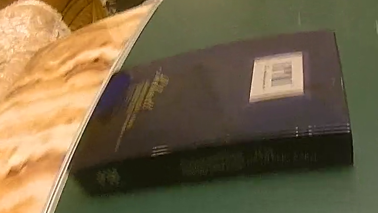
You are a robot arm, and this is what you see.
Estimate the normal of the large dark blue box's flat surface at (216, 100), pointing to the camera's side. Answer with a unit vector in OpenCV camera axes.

x=-0.35, y=-0.74, z=-0.58

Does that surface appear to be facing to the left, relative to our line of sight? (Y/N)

Y

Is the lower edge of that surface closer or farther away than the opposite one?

closer

